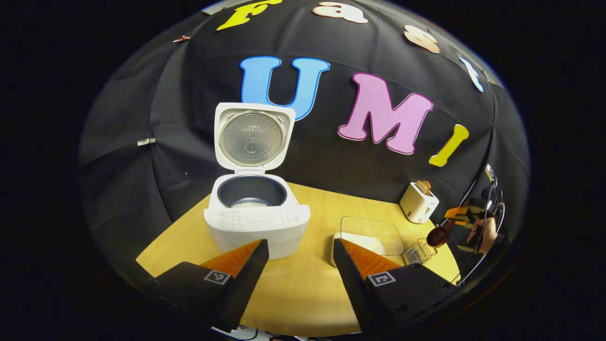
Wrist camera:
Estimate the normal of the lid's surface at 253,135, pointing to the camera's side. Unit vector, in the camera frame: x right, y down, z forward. (0.34, 0.57, -0.75)
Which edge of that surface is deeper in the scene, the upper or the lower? lower
